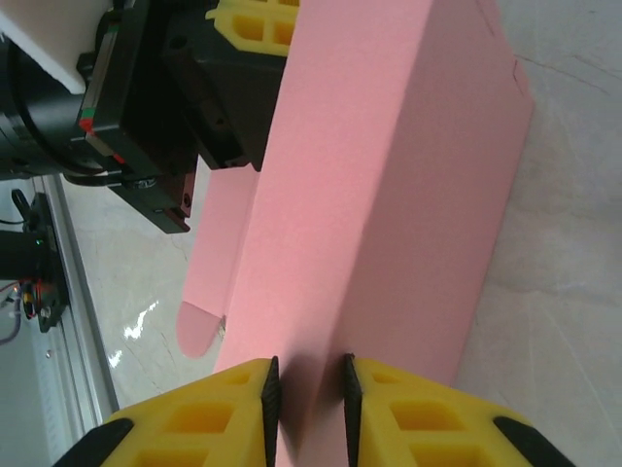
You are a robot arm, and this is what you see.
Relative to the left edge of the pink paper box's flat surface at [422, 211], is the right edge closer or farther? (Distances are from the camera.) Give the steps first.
Normal (right, down, forward): [0.72, 0.25, -0.65]
Result: farther
